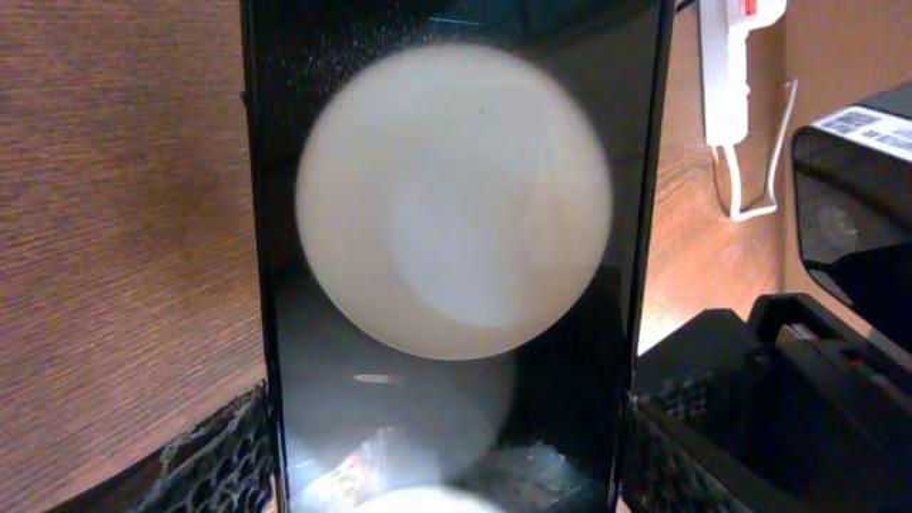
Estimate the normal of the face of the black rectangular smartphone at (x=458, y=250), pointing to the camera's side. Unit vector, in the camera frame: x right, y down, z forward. (0.08, 0.22, -0.97)
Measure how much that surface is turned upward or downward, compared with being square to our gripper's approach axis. 13° up
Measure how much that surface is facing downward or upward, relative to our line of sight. 12° down
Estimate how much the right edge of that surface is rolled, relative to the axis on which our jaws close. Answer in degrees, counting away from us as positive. 5
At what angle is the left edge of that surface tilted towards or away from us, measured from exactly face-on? 5° towards
